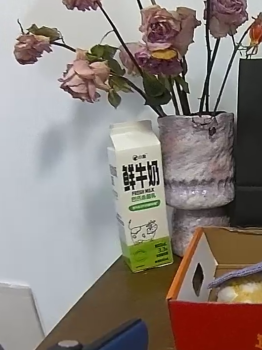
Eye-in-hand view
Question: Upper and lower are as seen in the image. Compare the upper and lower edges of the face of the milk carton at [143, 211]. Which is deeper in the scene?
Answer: the lower edge

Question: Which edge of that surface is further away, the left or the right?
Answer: the right edge

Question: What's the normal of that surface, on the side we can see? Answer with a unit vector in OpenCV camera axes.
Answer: (0.22, 0.14, -0.97)

